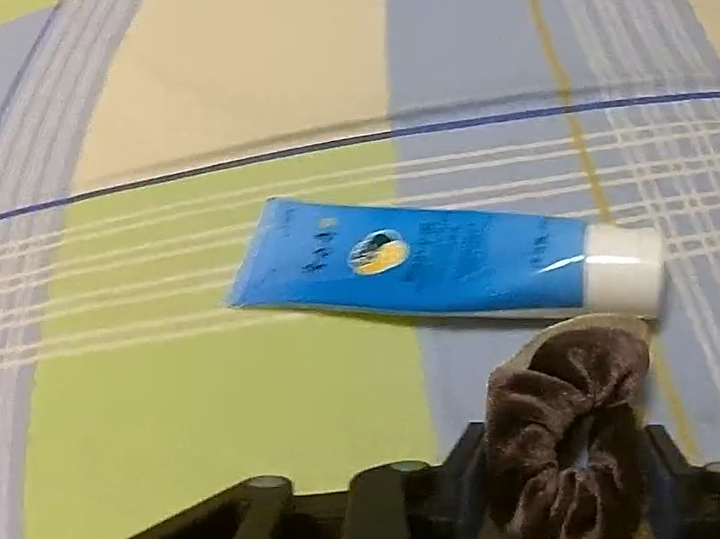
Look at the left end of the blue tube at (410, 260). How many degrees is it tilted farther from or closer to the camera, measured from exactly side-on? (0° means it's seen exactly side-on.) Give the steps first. Ends: left (230, 248); right (590, 274)
Axis, right to left (right, down, forward): (-0.87, -0.07, 0.50)
Result: 28° farther from the camera
